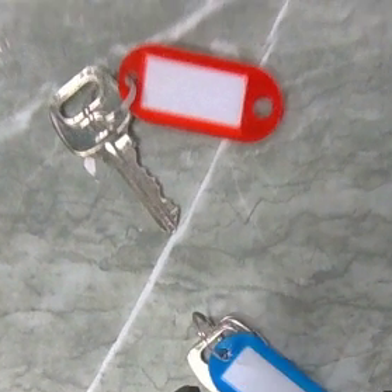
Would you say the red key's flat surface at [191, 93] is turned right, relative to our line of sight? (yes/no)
no

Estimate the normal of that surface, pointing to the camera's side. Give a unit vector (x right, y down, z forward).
[-0.17, -0.01, -0.98]

